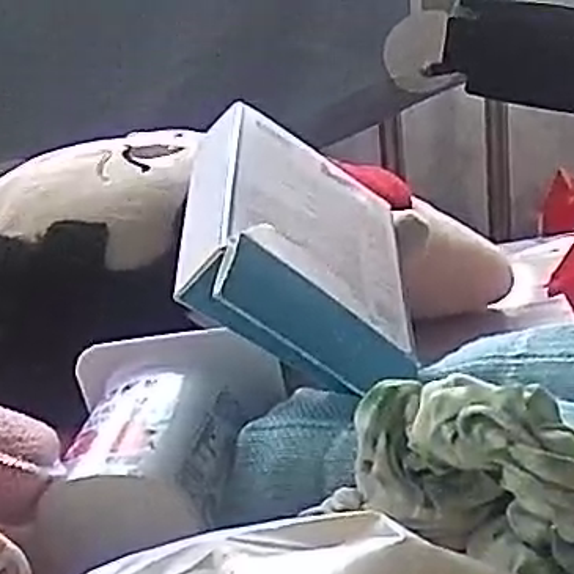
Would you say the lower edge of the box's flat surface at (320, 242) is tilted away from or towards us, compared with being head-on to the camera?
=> towards
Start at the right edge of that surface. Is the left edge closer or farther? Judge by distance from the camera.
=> closer
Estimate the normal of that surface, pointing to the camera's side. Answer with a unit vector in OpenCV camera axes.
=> [0.65, -0.67, -0.36]
